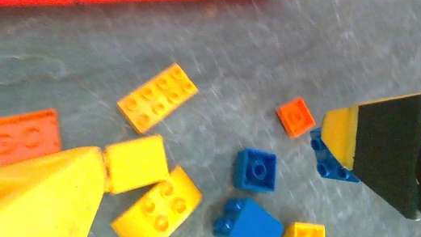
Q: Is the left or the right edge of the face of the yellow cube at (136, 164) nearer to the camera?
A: The left edge.
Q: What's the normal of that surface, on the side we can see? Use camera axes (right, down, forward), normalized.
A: (0.36, -0.21, -0.91)
